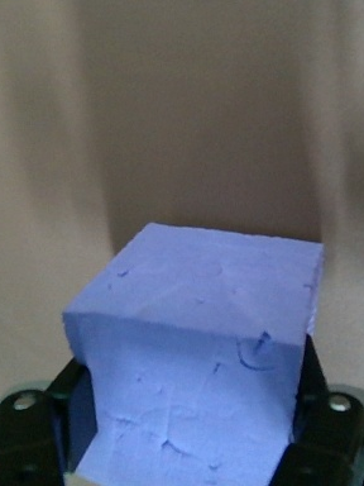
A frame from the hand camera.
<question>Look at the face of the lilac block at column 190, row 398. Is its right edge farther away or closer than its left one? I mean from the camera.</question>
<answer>Closer.</answer>
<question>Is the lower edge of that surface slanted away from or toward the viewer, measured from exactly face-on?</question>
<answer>Away.</answer>
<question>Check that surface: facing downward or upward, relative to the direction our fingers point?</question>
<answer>Down.</answer>
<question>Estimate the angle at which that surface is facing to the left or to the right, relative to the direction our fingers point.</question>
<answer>14° left.</answer>
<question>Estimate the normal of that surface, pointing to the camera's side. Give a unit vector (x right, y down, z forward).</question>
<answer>[-0.32, 0.38, -0.86]</answer>
